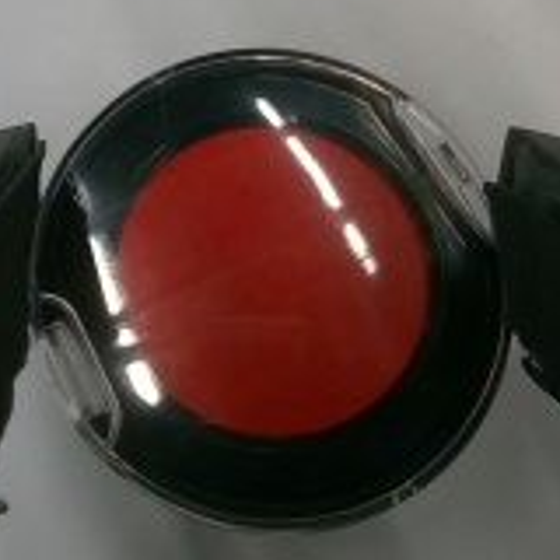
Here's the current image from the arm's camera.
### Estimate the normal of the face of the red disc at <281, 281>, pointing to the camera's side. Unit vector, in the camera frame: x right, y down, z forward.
(0.12, -0.19, -0.98)

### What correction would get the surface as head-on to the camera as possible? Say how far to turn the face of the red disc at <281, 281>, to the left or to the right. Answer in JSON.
{"turn": "left", "degrees": 7}

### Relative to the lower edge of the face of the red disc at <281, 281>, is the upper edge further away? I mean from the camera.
Yep

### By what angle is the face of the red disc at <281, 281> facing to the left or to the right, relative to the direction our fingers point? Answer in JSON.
{"direction": "none", "degrees": 0}

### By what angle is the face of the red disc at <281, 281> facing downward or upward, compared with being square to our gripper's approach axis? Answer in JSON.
{"direction": "up", "degrees": 39}

